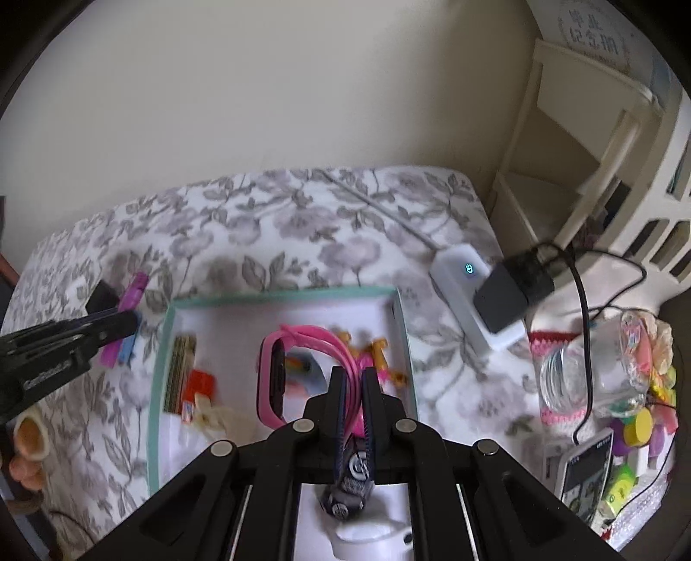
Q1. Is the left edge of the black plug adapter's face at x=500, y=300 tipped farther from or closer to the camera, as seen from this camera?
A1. farther

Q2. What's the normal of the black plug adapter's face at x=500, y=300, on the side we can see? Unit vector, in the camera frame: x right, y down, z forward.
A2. x=-0.92, y=0.36, z=-0.15

